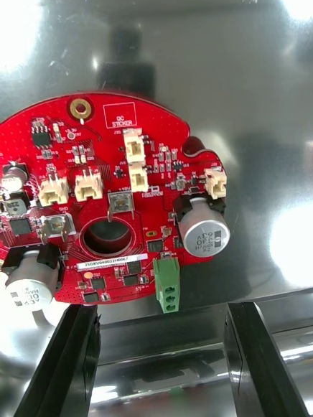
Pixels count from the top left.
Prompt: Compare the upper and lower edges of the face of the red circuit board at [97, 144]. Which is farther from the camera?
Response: the lower edge

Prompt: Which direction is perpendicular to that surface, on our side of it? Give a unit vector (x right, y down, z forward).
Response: [0.12, 0.56, -0.82]

